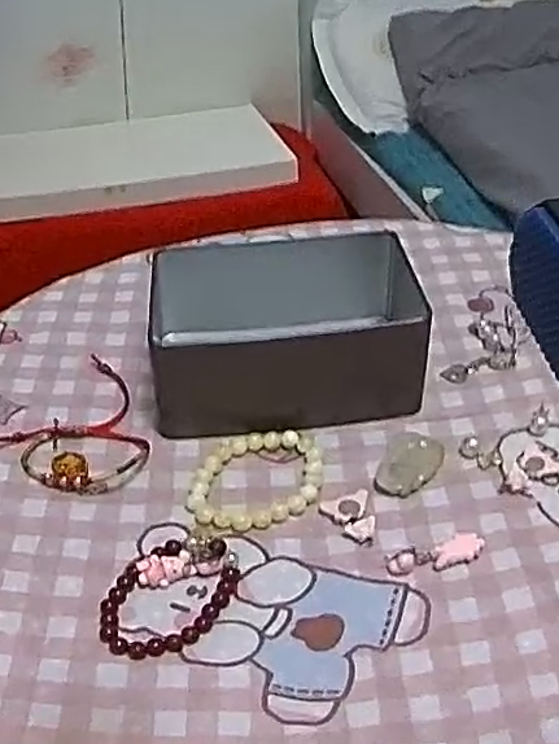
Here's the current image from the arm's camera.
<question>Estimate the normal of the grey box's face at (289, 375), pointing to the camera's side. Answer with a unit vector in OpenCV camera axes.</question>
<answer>x=0.12, y=0.64, z=-0.76</answer>
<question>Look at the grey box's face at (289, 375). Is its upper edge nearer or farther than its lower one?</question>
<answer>Nearer</answer>
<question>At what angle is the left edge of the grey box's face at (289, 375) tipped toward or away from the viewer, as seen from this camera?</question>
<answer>Toward the viewer by 10°</answer>
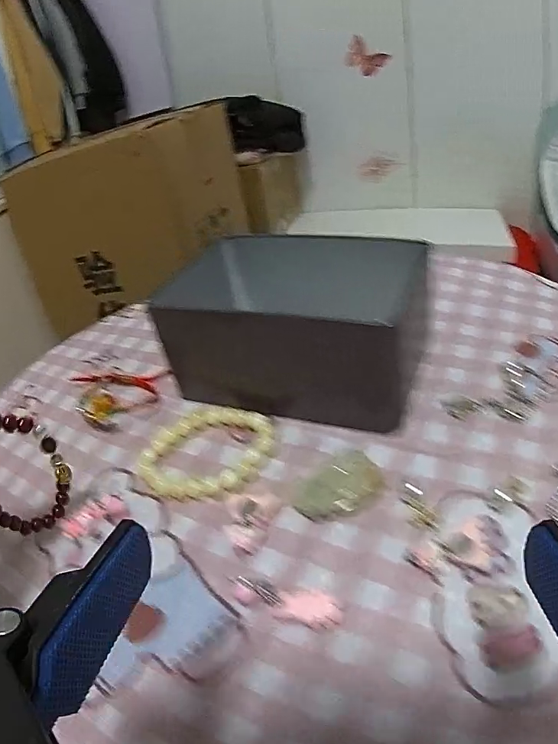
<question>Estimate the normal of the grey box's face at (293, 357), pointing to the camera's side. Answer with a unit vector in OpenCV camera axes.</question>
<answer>x=-0.41, y=0.60, z=-0.68</answer>
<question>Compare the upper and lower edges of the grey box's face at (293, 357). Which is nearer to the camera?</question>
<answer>The upper edge</answer>
